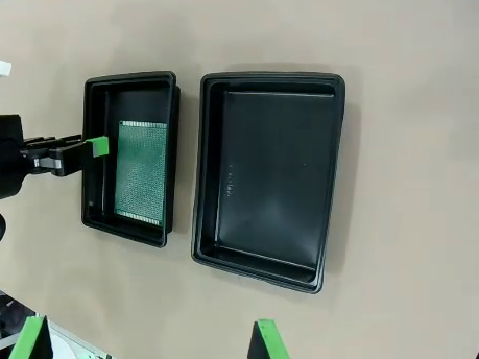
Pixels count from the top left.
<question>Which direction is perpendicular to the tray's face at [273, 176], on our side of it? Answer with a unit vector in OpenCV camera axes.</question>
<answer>[-0.41, 0.06, -0.91]</answer>
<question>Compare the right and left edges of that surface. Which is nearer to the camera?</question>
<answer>right</answer>
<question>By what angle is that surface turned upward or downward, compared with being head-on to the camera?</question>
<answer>3 degrees down</answer>
